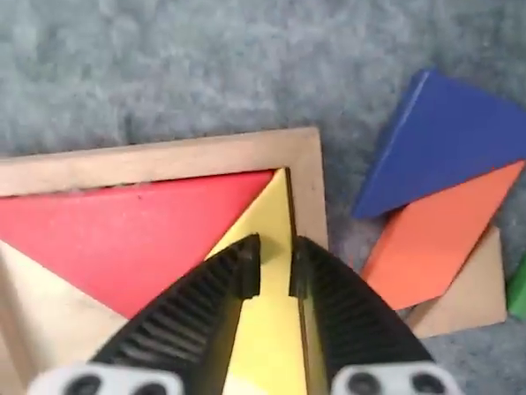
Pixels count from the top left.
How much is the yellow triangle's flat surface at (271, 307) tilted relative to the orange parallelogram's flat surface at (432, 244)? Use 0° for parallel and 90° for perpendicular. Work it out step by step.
Normal (right, down, forward): [-0.06, 0.37, -0.93]
Other normal: [-0.07, 0.37, -0.93]
Result: 1 degree

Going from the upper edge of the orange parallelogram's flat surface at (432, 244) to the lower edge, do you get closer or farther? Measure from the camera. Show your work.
Normal (right, down, forward): [-0.07, 0.37, -0.93]
Result: Farther

